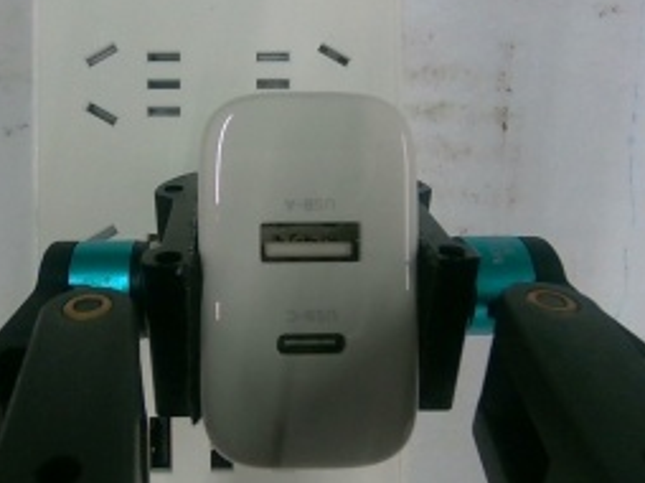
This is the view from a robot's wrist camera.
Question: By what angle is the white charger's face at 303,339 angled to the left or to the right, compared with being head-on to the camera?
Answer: 6 degrees right

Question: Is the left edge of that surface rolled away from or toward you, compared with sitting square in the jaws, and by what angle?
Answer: 0 degrees

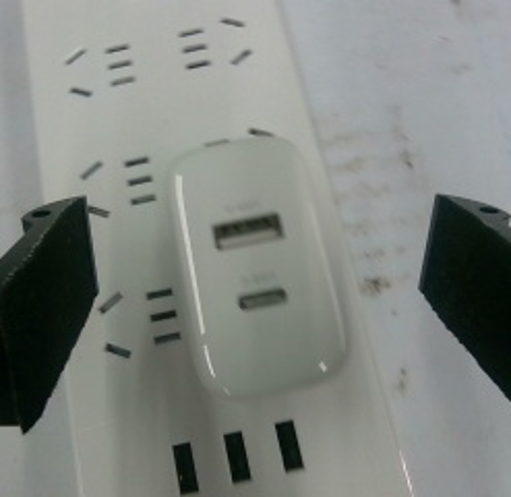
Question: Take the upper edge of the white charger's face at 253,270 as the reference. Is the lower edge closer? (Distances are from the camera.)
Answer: Yep

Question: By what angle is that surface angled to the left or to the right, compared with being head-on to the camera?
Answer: 1 degree right

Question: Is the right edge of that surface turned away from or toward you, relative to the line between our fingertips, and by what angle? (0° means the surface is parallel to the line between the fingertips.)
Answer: 3 degrees toward

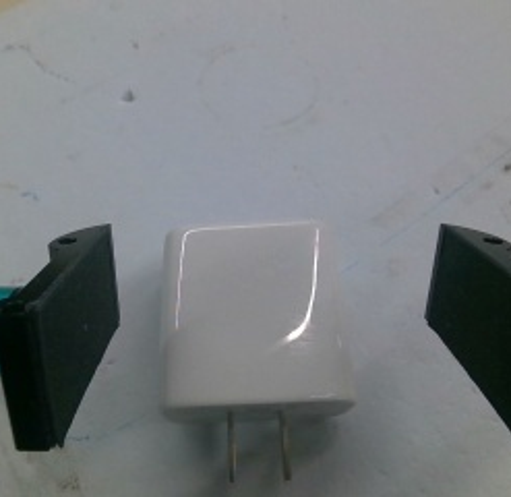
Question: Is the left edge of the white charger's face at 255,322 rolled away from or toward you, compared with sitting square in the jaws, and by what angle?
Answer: 2 degrees away

